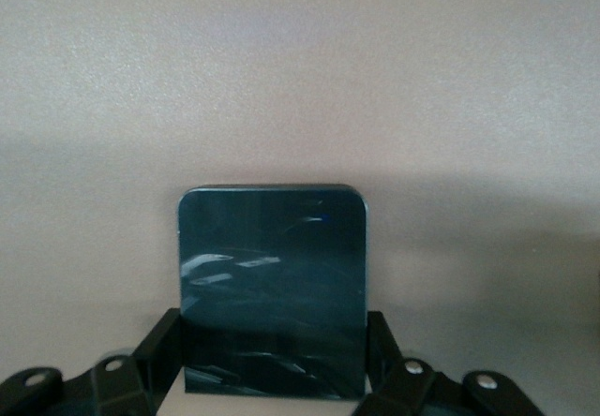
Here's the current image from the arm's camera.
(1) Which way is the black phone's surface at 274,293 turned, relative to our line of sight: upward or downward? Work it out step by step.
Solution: Normal (right, down, forward): x=-0.08, y=0.09, z=-0.99
Result: downward
